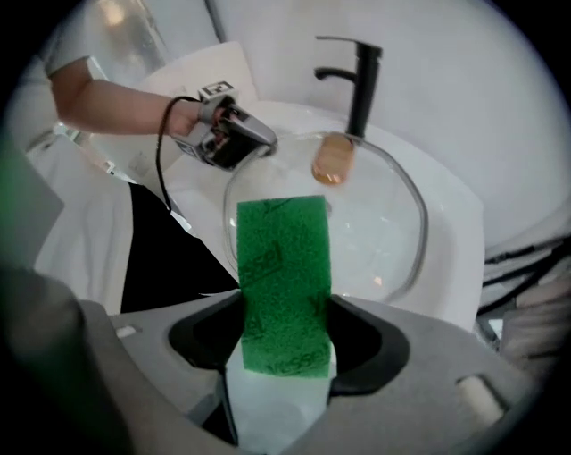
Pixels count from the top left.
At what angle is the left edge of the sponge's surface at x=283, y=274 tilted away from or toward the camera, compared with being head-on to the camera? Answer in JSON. {"direction": "away", "degrees": 3}
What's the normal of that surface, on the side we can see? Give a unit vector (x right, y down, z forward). (-0.04, -0.14, -0.99)
